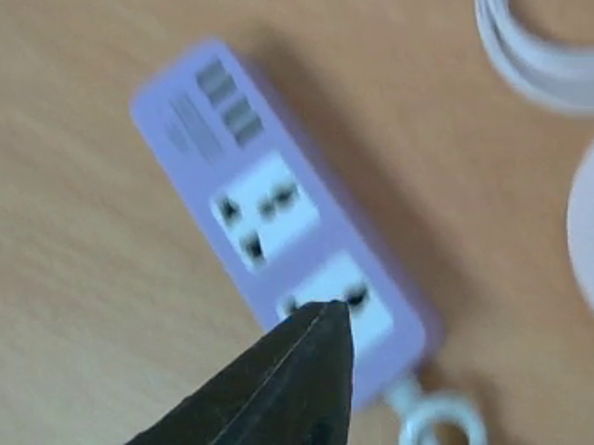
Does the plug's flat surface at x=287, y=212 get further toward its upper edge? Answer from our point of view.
Yes
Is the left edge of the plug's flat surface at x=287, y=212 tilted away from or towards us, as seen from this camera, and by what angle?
Away by 23 degrees
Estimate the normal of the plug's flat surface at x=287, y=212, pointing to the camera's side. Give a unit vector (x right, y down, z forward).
x=-0.38, y=-0.12, z=-0.92
